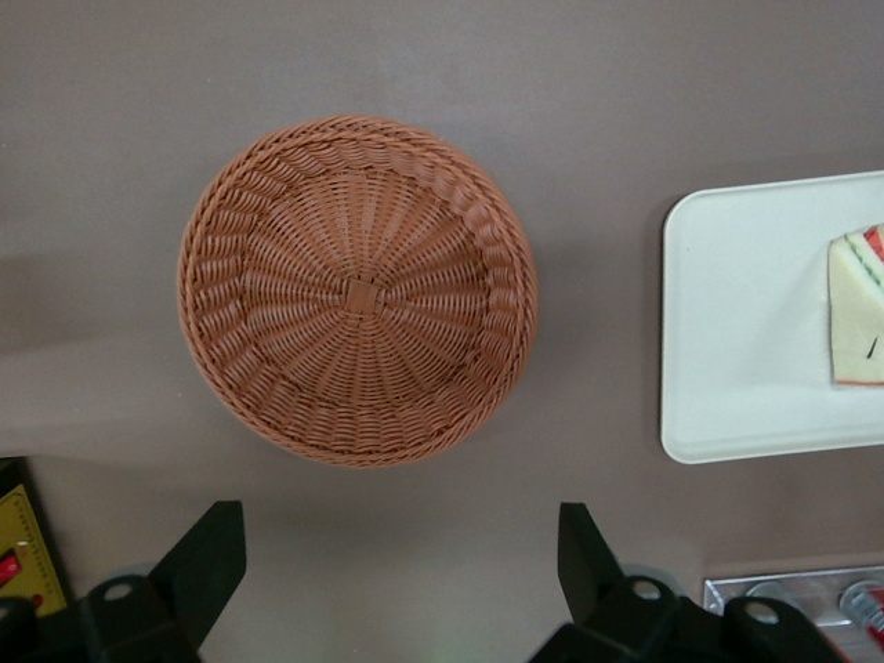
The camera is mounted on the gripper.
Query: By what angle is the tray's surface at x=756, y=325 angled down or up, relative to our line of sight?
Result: 19 deg down
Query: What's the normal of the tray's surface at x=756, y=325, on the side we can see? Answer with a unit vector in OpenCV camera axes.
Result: [0.01, 0.29, -0.96]
